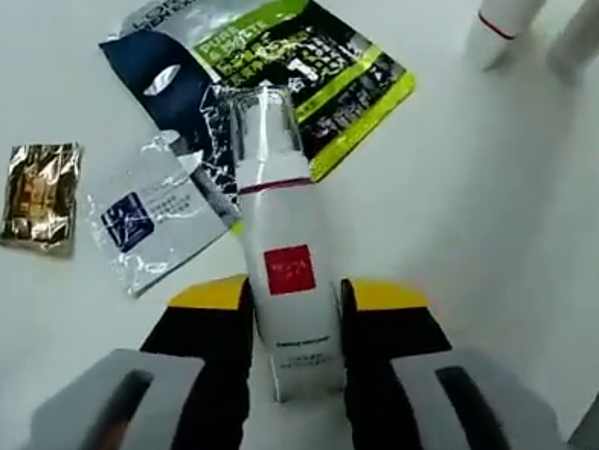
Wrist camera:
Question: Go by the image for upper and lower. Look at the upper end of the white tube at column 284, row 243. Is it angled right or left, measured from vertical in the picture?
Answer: left

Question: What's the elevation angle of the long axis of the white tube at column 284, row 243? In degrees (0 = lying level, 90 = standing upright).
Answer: 2 deg

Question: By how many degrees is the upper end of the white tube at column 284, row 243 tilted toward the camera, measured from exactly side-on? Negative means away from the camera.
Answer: -4

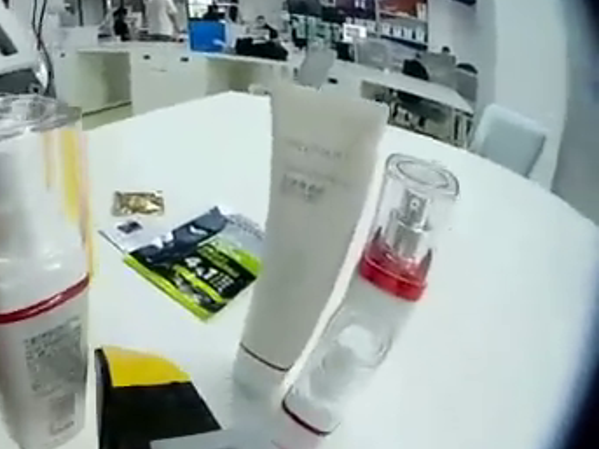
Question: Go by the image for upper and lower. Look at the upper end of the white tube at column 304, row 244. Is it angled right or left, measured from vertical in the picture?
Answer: right

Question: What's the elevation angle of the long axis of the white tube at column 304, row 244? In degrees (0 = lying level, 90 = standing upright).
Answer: 85 deg

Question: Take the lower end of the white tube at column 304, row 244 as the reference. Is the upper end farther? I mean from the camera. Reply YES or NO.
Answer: NO

